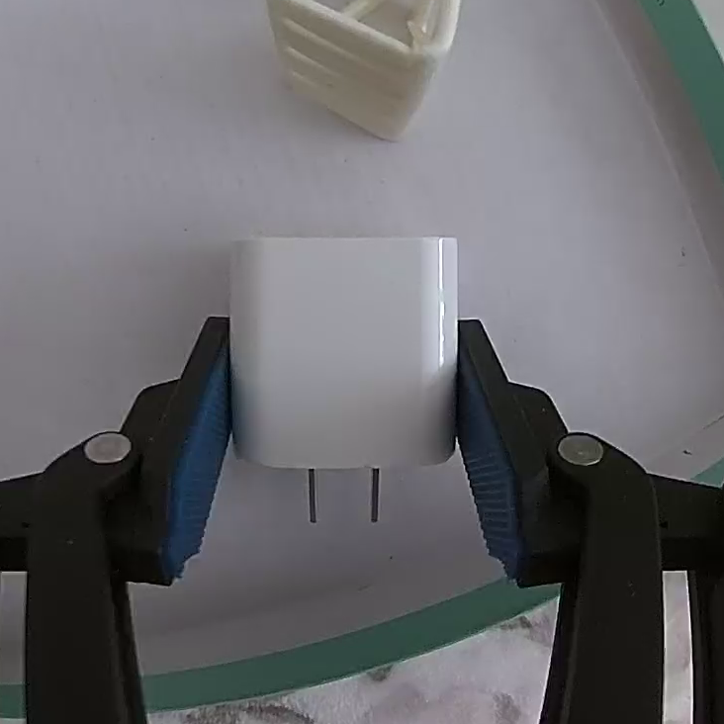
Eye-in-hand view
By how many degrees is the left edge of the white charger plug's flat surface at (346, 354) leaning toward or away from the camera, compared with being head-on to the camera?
0°
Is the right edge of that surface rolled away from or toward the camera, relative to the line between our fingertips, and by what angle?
1° toward
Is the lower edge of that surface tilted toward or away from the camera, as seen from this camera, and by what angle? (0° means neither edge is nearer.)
7° away
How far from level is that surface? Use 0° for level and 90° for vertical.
1°
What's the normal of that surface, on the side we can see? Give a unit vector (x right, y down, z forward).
x=0.02, y=0.13, z=-0.99
